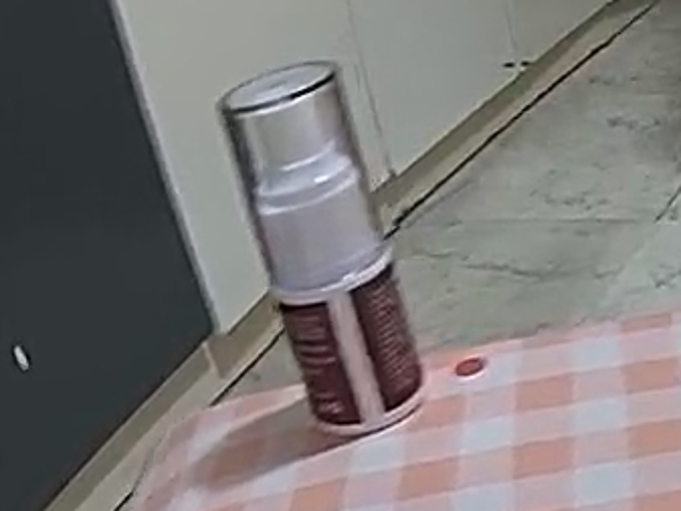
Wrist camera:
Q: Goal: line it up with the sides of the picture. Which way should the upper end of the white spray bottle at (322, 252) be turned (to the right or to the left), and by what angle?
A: Turn it right by 15 degrees
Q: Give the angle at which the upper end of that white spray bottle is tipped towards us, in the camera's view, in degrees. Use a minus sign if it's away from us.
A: 15
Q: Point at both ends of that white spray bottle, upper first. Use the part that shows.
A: (277, 72) and (372, 433)
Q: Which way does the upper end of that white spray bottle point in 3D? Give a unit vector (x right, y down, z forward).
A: [-0.26, -0.93, -0.25]
